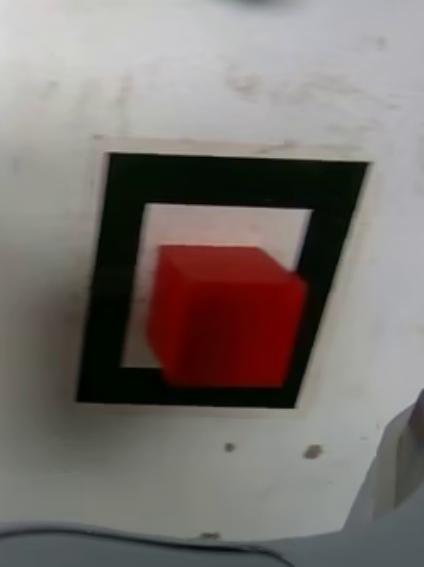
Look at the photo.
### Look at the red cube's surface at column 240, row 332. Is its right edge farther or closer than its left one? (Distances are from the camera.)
farther

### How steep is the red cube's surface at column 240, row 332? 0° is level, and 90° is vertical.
3 degrees

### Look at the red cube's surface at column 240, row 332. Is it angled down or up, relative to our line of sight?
down

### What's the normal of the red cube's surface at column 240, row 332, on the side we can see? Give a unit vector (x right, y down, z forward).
[0.30, 0.32, -0.90]

